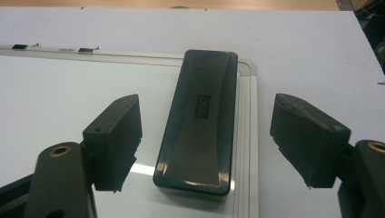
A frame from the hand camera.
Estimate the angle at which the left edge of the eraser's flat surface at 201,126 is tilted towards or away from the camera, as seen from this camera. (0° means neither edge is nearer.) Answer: away from the camera by 1°
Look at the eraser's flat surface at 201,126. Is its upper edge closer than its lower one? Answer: no
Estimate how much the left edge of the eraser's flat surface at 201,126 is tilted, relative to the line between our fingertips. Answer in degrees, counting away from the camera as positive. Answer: 4
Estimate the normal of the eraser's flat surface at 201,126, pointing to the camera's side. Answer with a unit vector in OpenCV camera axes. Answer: [-0.05, -0.53, -0.85]
